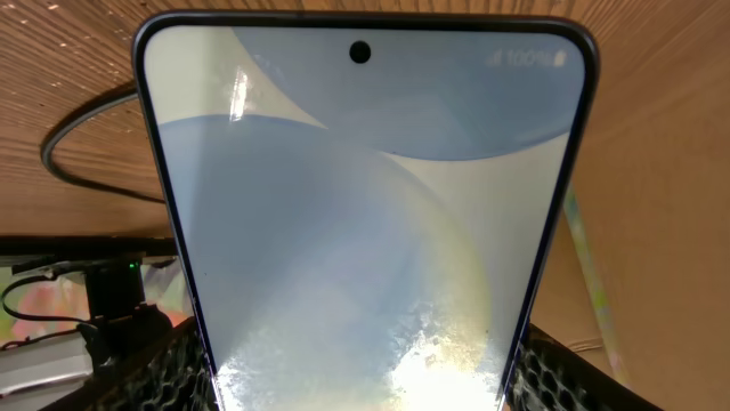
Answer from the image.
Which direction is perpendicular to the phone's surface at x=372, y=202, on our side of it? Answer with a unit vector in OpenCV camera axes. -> [-0.01, 0.44, -0.90]
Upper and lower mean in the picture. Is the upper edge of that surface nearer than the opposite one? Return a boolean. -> True
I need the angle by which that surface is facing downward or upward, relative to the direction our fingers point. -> 0°.
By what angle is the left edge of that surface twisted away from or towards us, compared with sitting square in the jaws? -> 0°.
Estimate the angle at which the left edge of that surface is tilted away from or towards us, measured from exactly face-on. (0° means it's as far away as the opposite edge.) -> 1° towards us.
